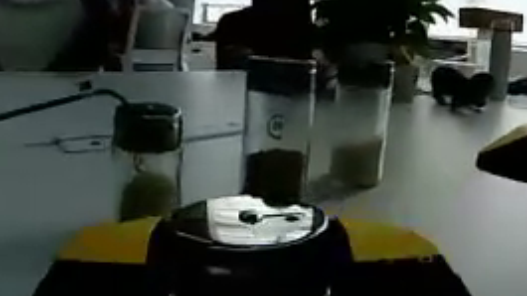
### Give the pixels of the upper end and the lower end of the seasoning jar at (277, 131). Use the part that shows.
(281, 59) and (273, 203)

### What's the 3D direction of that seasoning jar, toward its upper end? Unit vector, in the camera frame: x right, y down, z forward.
x=0.05, y=-0.96, z=-0.26

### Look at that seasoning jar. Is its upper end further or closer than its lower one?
Closer

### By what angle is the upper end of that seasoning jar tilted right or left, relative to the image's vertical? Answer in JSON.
{"direction": "right", "degrees": 3}

